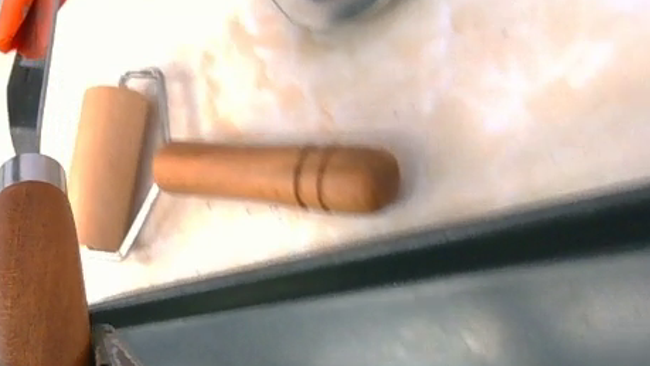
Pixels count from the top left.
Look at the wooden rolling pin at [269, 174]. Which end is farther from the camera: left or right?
Left.
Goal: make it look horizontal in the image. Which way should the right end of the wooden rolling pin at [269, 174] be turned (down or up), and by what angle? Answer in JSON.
{"turn": "up", "degrees": 4}
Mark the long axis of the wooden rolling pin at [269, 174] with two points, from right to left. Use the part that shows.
[399, 184] and [152, 165]
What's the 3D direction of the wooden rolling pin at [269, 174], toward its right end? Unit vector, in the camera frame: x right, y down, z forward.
x=0.86, y=0.09, z=-0.50
